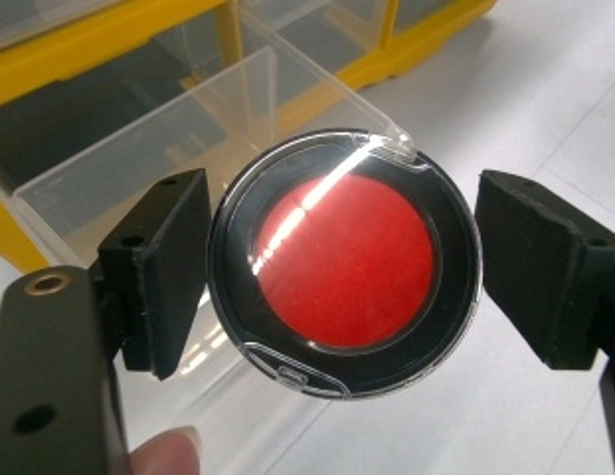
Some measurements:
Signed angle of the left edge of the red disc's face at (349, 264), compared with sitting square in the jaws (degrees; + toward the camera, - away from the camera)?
-1
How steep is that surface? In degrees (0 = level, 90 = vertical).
18 deg
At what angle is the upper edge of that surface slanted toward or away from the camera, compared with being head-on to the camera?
9 deg away
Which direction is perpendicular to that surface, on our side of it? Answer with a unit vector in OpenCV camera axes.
x=-0.03, y=-0.22, z=-0.97
